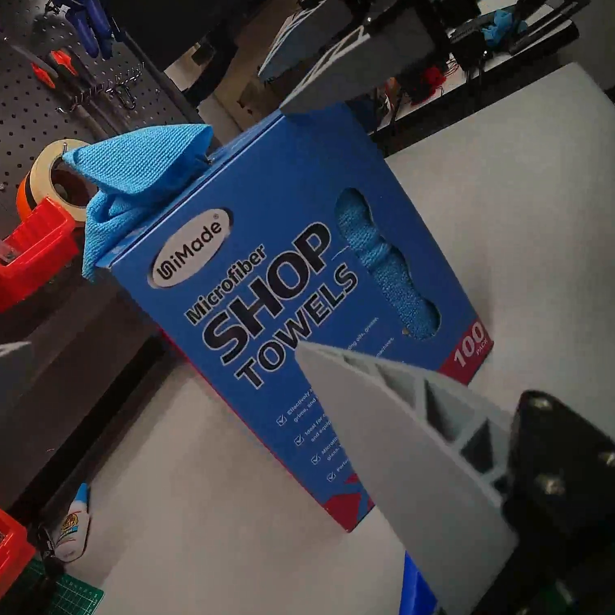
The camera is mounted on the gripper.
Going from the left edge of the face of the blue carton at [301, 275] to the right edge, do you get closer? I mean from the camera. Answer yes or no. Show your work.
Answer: Normal (right, down, forward): [0.54, 0.14, -0.83]
Result: no
